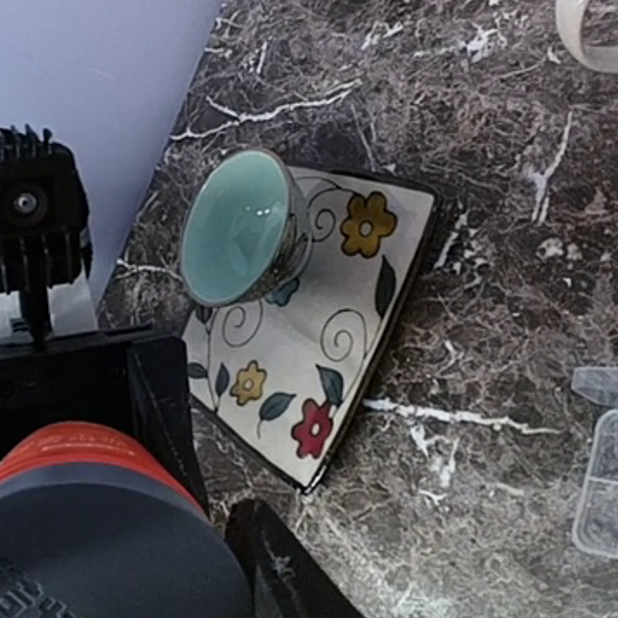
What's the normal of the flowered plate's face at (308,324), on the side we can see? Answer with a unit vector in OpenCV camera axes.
(-0.67, -0.26, -0.70)

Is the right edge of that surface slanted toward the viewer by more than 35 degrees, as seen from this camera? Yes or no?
yes

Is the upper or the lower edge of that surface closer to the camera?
lower

